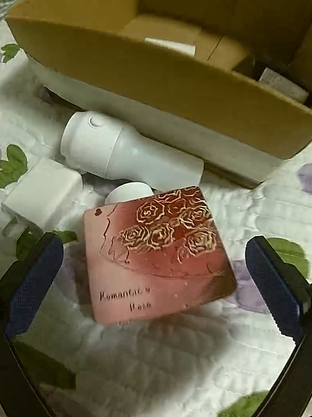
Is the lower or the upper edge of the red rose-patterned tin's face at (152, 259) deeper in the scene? Upper.
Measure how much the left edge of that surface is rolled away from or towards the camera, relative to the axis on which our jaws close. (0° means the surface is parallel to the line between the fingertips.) 2 degrees away.
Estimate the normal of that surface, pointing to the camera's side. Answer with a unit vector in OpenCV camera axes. x=-0.03, y=-0.50, z=-0.87
